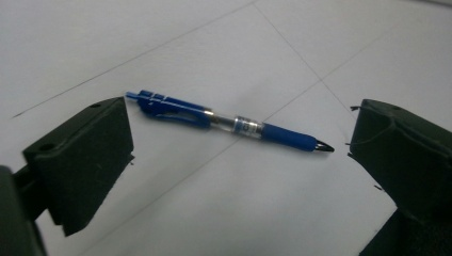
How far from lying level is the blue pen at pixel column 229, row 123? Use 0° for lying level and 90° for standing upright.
1°
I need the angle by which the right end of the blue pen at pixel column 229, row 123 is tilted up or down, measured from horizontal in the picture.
down by 14°
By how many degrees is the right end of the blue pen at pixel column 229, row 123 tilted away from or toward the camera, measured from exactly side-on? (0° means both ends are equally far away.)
away from the camera by 5°
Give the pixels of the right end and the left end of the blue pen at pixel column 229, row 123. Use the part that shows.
column 333, row 148 and column 125, row 98
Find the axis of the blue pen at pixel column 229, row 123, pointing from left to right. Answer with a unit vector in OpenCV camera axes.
(0.97, 0.23, 0.07)
